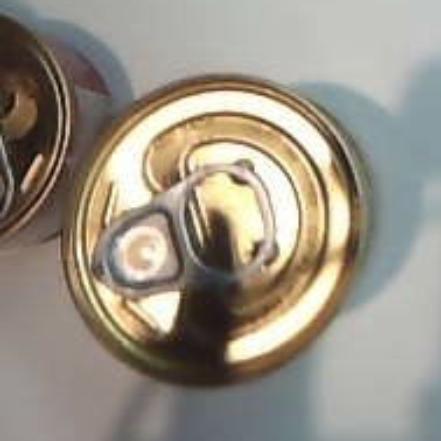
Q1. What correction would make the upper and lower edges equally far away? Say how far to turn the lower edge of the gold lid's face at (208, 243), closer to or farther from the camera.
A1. turn it 5° closer to the camera

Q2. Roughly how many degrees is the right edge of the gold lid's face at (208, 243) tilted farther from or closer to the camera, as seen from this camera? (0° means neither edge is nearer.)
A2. 9° closer

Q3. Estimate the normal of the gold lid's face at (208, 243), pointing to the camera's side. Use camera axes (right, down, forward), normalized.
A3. [-0.15, 0.06, -0.99]

